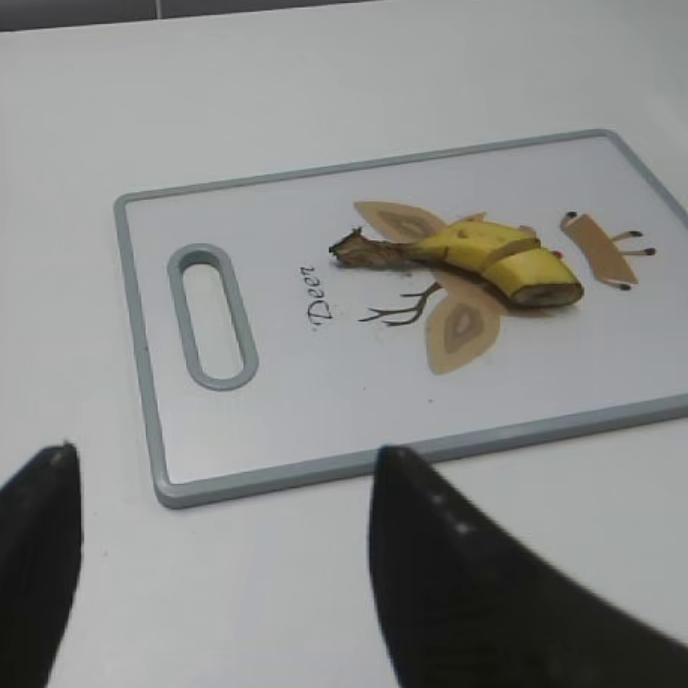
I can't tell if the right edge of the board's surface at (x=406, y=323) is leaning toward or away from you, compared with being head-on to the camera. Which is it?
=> Away
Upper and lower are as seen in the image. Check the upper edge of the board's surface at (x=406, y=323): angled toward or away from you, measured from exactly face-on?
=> Away
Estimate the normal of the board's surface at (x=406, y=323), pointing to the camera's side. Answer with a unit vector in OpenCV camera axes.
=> (0.13, -0.60, -0.79)
